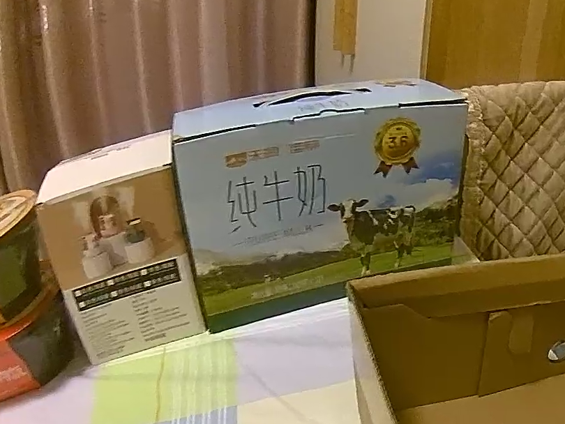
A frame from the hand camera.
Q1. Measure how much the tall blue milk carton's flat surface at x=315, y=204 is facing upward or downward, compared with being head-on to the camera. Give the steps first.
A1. Normal (right, down, forward): x=0.20, y=0.38, z=-0.90
Result: 22 degrees down

